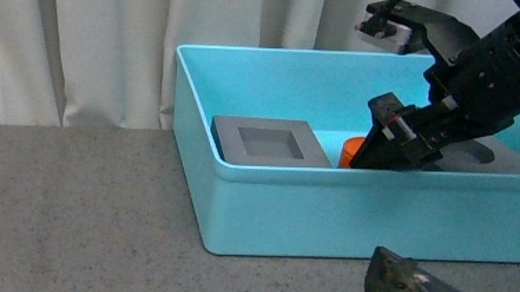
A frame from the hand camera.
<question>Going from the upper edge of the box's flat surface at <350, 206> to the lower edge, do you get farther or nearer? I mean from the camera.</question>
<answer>Farther.</answer>
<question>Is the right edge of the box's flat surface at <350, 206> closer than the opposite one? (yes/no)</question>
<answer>No.</answer>
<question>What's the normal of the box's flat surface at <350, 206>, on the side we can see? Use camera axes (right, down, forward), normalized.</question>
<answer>x=0.22, y=0.61, z=-0.76</answer>
